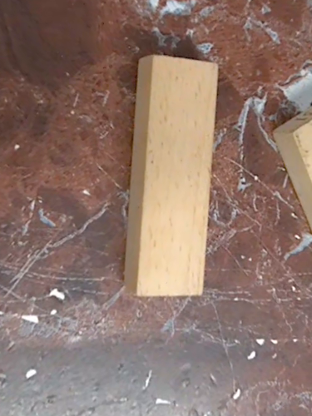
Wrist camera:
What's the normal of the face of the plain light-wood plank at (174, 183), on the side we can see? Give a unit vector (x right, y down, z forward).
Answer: [0.36, 0.12, -0.93]
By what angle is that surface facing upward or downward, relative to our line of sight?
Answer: Downward by 5°.
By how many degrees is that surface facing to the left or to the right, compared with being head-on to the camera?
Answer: To the right by 23°.
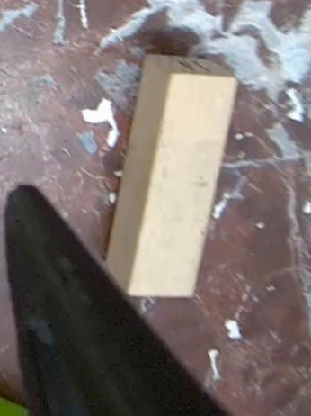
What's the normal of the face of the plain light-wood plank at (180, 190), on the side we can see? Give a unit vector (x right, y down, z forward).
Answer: [0.51, 0.52, -0.68]
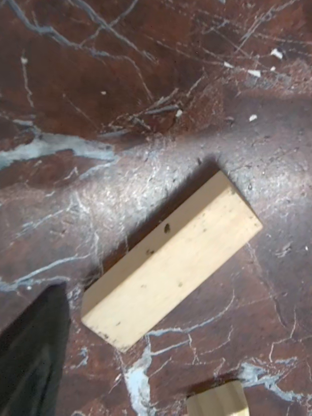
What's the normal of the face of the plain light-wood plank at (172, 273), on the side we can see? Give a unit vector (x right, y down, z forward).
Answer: [0.11, 0.51, -0.85]
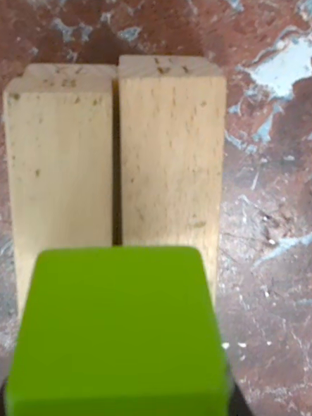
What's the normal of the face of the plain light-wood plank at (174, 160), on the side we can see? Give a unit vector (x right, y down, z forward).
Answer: [0.12, 0.47, -0.87]
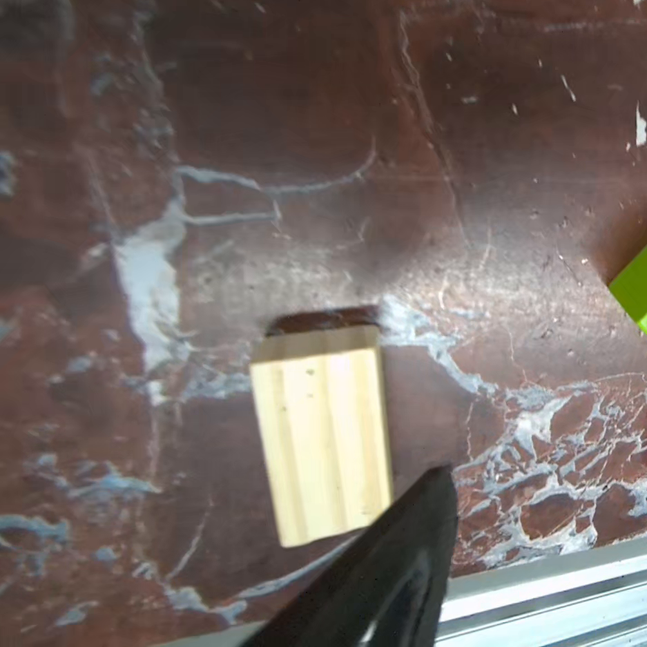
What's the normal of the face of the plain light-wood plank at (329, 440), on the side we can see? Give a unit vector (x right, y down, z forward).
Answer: [-0.08, 0.45, -0.89]
